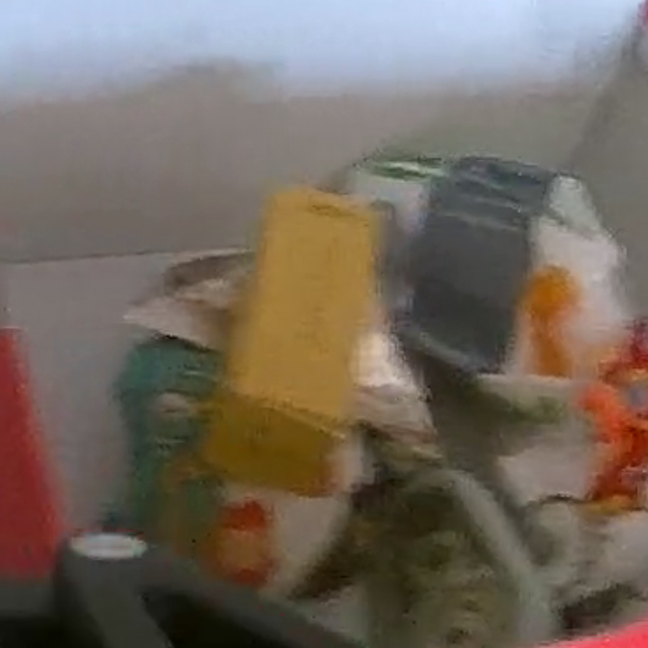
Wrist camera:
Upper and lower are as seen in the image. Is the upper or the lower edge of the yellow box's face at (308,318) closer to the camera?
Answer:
lower
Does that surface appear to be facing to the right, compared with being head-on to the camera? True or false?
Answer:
true
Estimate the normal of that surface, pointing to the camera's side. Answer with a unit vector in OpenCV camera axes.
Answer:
x=0.33, y=-0.58, z=-0.74
